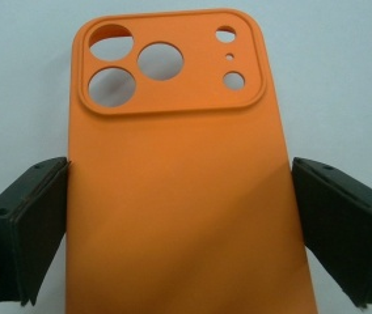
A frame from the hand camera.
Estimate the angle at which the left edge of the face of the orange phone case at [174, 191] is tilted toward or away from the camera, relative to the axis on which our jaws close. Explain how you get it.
Normal (right, down, forward): [0.12, -0.27, -0.96]
Line between the fingertips: [0.99, 0.00, 0.13]
Result: 0 degrees
